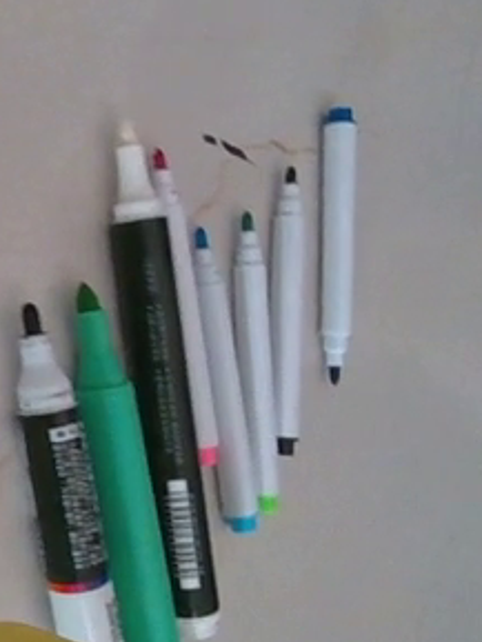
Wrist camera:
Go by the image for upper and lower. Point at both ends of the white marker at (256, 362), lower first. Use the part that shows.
(269, 514) and (243, 212)
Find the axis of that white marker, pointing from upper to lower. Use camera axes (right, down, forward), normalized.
[0.09, 1.00, 0.00]
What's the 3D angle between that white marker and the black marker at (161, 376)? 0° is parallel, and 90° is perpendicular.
4 degrees.
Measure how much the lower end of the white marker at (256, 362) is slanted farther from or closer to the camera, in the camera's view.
2 degrees farther from the camera.
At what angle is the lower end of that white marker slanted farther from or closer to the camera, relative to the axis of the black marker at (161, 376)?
2 degrees closer to the camera.
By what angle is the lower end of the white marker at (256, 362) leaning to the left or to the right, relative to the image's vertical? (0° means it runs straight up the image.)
5 degrees to the right.
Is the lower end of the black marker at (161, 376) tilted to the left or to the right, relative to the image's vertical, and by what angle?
9 degrees to the right.
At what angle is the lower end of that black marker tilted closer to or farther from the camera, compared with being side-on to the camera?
5 degrees farther from the camera.
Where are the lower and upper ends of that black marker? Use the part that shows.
(202, 636) and (121, 125)
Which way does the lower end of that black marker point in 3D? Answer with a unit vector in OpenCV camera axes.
[0.15, 0.99, 0.03]
